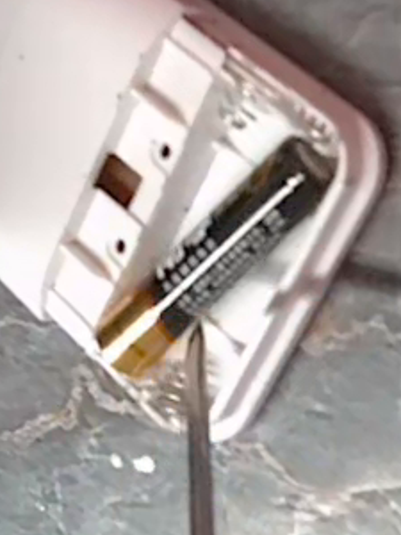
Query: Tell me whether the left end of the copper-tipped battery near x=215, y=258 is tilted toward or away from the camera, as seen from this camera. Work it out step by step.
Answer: Ends: left x=111, y=361; right x=320, y=154
Axis, right to left (right, down, forward): [-0.66, 0.61, 0.43]
Result: away
